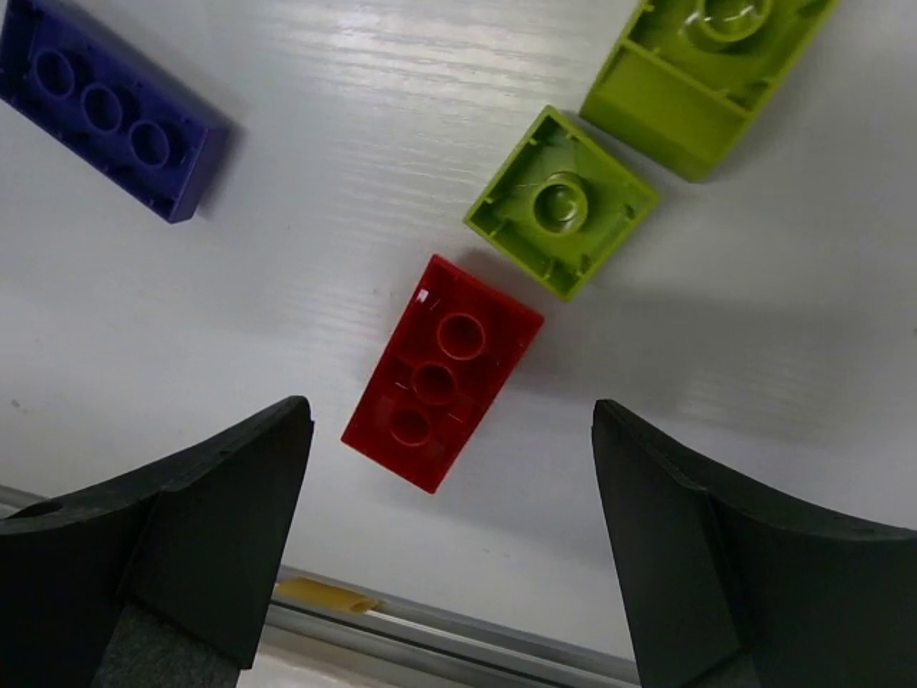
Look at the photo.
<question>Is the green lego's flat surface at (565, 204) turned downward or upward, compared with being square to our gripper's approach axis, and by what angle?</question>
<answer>upward by 30°</answer>
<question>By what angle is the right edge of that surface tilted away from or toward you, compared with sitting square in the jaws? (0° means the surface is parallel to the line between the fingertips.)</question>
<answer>toward me by 14°</answer>
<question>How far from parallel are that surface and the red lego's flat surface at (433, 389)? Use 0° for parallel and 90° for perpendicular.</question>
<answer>5°</answer>
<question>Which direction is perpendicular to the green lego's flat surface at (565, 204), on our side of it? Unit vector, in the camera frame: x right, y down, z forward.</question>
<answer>[-0.28, 0.33, -0.90]</answer>
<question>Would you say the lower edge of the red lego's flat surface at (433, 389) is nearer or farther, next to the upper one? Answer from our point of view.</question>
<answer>farther</answer>
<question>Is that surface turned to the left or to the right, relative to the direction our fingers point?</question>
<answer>to the left</answer>
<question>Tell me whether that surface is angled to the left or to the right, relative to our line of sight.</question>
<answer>to the left</answer>
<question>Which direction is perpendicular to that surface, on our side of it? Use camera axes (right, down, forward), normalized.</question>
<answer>[-0.19, 0.35, -0.92]</answer>
